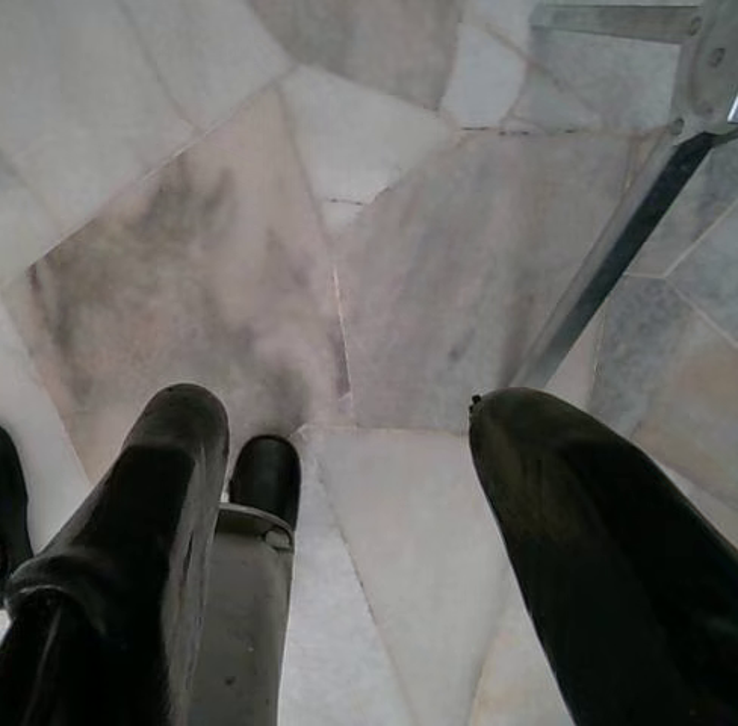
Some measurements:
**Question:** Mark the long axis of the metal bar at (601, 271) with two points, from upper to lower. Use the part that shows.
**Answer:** (694, 130) and (522, 391)

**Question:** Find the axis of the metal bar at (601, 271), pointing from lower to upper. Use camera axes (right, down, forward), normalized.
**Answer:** [0.16, -0.59, -0.79]

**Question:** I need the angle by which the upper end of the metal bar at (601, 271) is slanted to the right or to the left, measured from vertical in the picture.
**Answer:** 33° to the right.

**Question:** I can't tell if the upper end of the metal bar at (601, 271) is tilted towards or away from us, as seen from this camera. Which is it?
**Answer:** Towards us.

